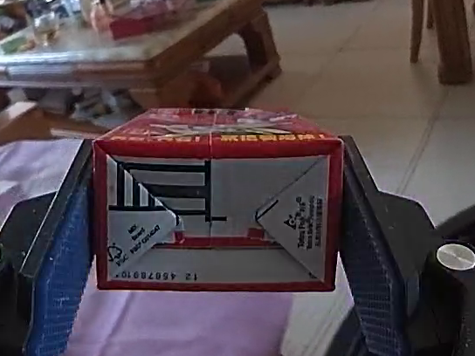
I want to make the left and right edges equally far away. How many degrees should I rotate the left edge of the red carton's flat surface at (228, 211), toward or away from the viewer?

Turn it 2° toward the viewer

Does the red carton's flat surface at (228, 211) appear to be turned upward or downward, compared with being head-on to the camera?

Downward

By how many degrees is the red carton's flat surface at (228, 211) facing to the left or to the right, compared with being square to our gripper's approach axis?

4° to the left

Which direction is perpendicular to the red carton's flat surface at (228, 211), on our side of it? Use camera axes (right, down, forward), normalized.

[-0.01, 0.14, -0.99]

